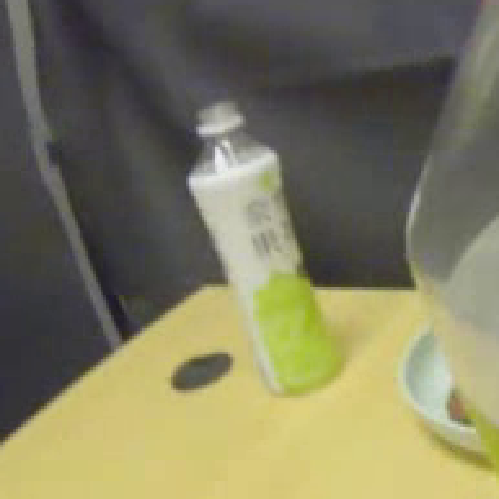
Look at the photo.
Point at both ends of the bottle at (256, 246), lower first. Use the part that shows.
(310, 388) and (217, 102)
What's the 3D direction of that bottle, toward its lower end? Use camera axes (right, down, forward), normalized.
[0.31, 0.93, 0.21]
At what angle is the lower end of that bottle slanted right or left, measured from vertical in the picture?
right by 18 degrees
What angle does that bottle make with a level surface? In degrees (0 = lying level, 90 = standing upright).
86 degrees
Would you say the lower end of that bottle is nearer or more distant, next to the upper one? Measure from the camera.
more distant
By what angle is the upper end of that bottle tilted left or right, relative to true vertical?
right by 1 degree
